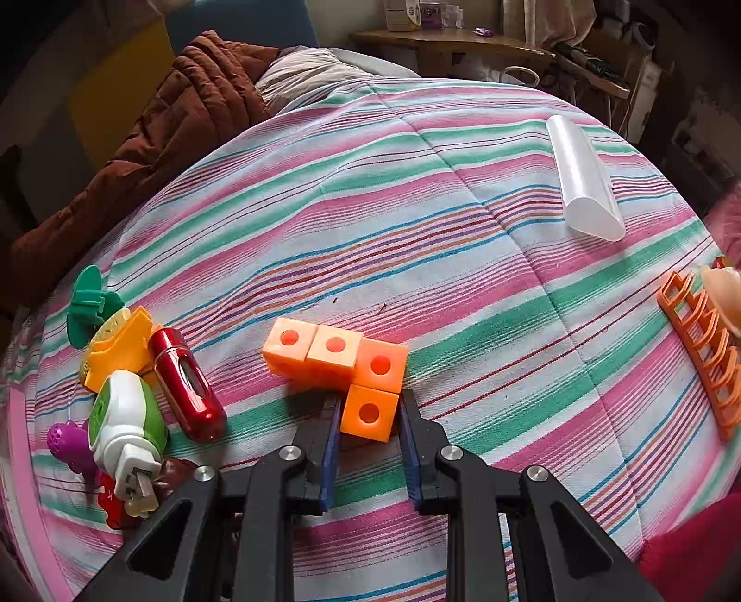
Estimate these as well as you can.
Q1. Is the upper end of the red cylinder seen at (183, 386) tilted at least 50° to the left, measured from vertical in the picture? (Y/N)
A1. N

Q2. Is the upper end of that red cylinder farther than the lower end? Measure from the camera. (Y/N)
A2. Y

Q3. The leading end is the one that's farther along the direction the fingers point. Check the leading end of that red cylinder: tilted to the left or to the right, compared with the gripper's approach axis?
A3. Left

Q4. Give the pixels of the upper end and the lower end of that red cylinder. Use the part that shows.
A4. (160, 329) and (212, 441)

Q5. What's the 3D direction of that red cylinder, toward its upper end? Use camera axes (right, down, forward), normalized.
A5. (-0.66, -0.65, 0.37)

